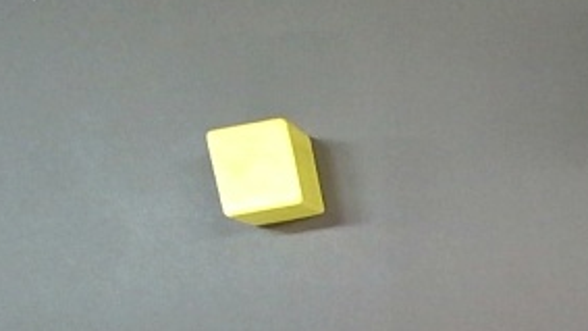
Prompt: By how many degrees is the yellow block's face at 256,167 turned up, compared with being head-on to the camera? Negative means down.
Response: 8

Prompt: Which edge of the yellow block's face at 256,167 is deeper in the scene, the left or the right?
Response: left

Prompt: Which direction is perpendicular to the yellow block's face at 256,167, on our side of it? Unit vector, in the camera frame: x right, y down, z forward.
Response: [-0.28, -0.14, -0.95]

